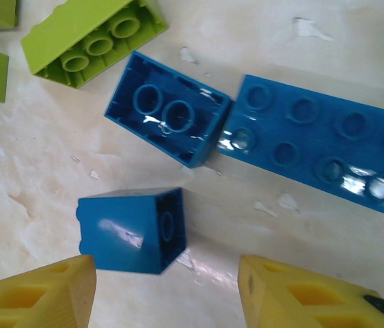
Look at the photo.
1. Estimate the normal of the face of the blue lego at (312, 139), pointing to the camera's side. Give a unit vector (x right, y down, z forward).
(-0.29, 0.00, -0.96)
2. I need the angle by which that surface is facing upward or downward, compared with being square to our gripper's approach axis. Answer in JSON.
{"direction": "up", "degrees": 25}
